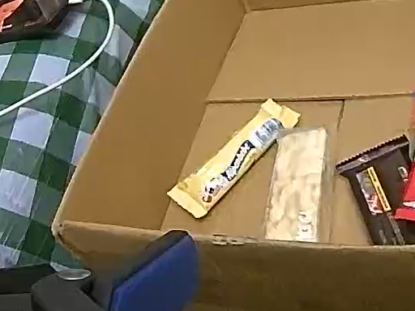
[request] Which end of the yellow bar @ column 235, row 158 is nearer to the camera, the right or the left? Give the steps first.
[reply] Ends: right column 291, row 105; left column 181, row 211
Axis, left to right (right, down, forward): (0.71, -0.67, 0.22)
Result: left
